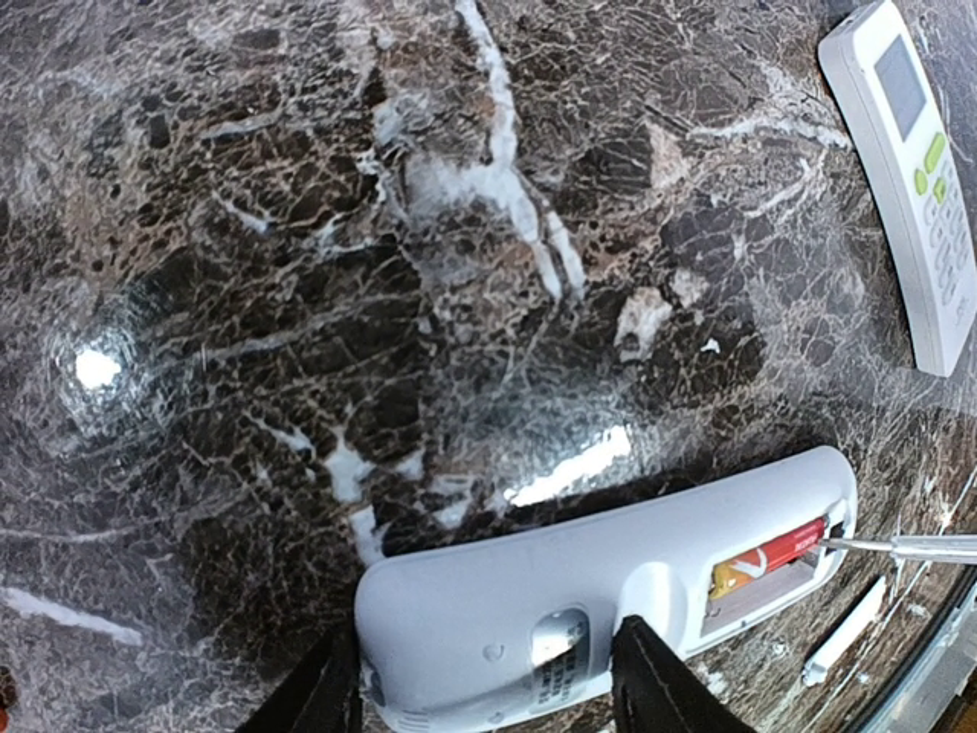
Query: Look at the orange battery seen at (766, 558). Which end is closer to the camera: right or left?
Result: The left end.
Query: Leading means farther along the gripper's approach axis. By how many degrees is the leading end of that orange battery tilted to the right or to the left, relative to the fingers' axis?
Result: To the right by 71°.
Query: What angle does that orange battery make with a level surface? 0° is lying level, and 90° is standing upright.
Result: 2°.
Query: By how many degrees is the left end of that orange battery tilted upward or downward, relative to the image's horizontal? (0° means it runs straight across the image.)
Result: Downward by 27°.
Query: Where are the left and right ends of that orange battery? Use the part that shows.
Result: (705, 588) and (826, 526)
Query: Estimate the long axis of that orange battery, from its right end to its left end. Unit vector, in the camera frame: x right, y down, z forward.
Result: [-0.94, 0.14, -0.31]
